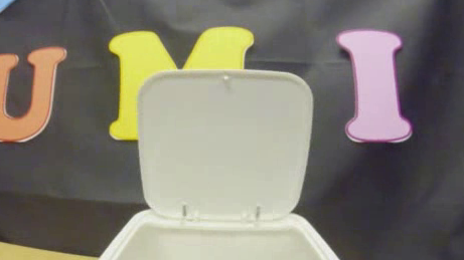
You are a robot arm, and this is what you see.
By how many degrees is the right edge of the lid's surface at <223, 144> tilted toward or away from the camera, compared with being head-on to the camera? 1 degree away from the camera
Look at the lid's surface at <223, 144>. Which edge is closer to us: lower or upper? the upper edge
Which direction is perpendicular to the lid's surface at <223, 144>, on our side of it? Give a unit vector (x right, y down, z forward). (0.04, 0.14, -0.99)
